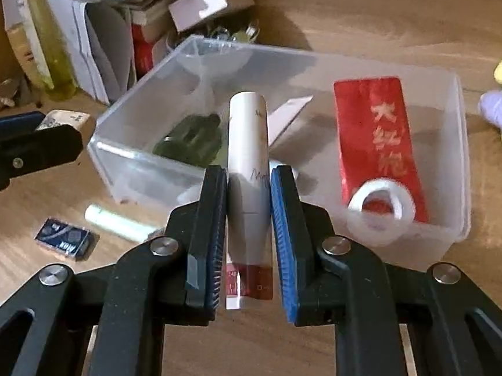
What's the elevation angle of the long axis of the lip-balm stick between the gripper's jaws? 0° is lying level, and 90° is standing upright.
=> 19 deg
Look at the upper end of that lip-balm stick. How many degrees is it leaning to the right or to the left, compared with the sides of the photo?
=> 0 deg
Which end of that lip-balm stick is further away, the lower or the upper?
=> Upper
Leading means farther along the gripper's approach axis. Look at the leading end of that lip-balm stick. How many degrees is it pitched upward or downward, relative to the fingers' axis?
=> Up by 39 deg
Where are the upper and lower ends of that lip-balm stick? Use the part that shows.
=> [249, 91] and [249, 309]
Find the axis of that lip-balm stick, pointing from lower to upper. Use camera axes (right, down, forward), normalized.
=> (-0.01, -0.94, 0.35)
